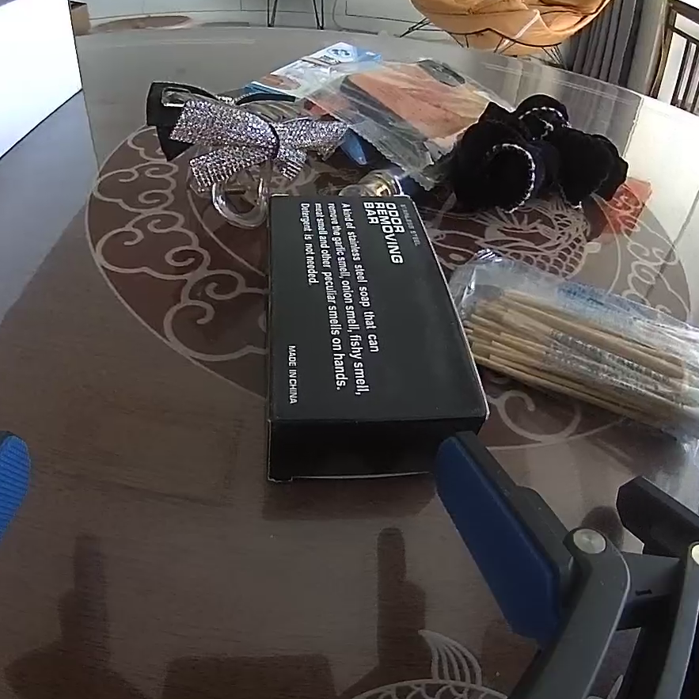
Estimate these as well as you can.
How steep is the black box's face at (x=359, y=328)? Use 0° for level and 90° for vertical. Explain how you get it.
Normal (right, down, forward): (0.13, -0.64, -0.76)
Up: (0.14, -0.64, -0.76)
Result: 1°.

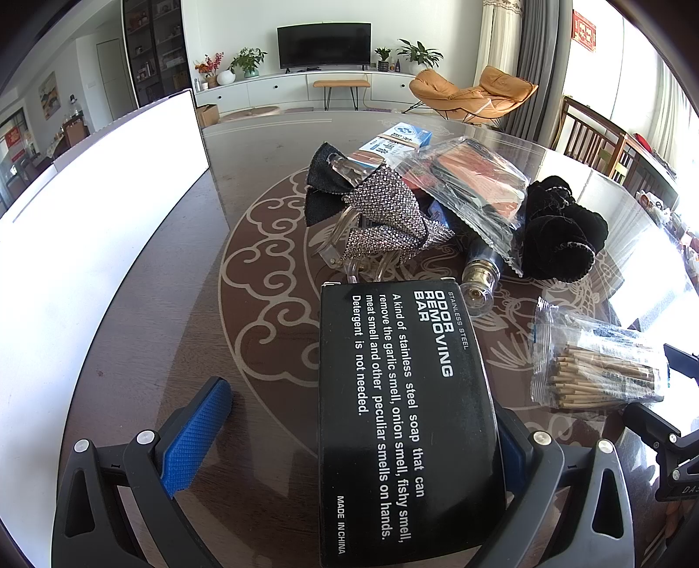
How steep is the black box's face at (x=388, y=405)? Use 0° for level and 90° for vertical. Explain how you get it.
Normal (right, down, forward): (-0.05, -0.66, -0.75)
Up: (0.02, -0.64, -0.77)
Result: 4°.

